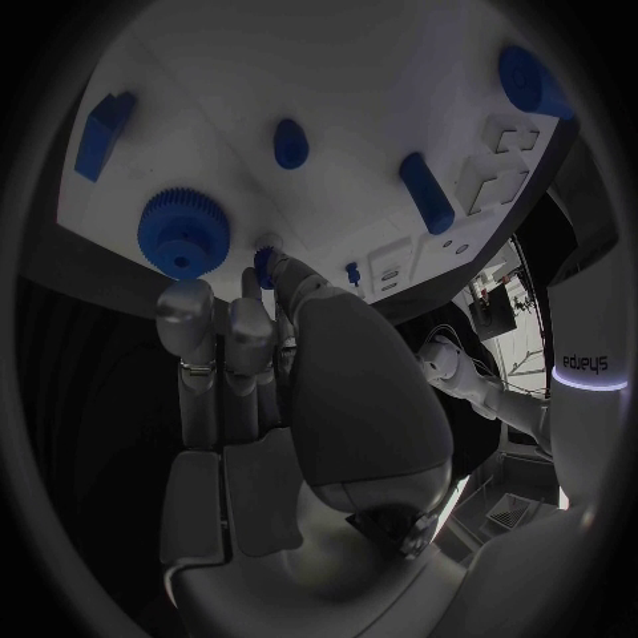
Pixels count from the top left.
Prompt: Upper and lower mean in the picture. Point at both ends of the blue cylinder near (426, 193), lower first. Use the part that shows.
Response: (446, 230) and (404, 158)

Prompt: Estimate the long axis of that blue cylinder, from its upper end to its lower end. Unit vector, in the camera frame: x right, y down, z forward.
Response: x=0.28, y=0.93, z=-0.24

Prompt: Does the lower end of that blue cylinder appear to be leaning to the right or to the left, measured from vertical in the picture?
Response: to the right

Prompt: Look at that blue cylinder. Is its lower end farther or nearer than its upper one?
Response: nearer

